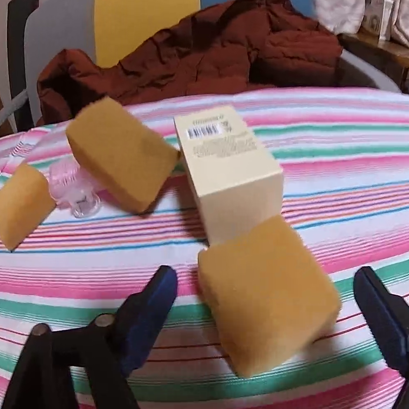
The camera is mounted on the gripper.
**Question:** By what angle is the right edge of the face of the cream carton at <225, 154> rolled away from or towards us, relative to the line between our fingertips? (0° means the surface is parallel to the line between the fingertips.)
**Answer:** away from us by 1 degree

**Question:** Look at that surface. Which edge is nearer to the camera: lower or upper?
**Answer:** the lower edge

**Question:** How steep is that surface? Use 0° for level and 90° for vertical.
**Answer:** 1 degree

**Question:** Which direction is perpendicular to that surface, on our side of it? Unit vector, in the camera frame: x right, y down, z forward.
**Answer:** (-0.15, -0.68, -0.72)

